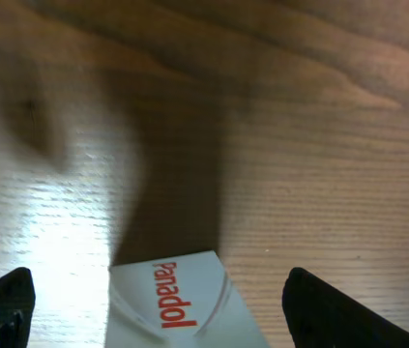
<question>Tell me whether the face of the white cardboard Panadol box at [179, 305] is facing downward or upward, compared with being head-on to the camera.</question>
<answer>up</answer>
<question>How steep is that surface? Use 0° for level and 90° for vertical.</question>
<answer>80°</answer>
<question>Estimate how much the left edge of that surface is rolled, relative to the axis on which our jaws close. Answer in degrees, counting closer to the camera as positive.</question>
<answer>-4</answer>
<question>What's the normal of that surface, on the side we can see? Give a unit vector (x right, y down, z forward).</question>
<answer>[-0.03, -0.98, -0.19]</answer>
